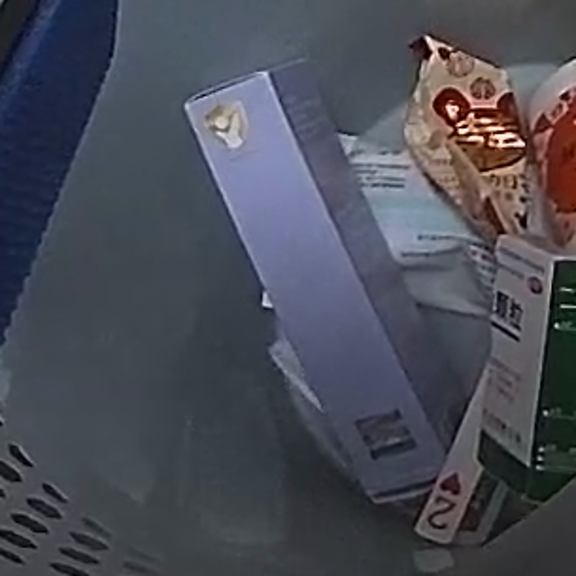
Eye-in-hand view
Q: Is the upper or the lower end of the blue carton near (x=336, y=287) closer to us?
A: upper
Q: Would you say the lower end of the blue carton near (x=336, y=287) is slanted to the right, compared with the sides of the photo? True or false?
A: true
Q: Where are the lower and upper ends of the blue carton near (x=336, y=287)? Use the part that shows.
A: (x=425, y=495) and (x=254, y=74)
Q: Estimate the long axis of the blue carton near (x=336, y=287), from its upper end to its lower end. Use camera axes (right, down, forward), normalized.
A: [0.34, 0.92, 0.19]
